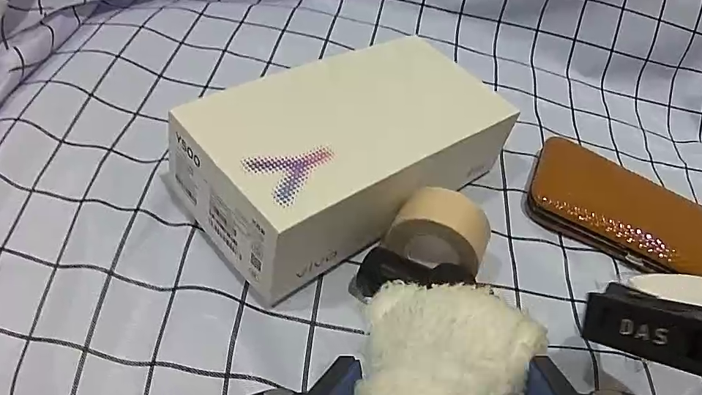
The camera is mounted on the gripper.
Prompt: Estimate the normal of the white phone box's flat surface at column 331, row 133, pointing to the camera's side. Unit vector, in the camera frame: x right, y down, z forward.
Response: (0.20, -0.68, -0.70)

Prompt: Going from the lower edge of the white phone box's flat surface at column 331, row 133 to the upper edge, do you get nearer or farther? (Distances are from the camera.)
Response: Farther.

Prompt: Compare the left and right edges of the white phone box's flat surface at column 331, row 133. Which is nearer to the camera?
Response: The left edge.

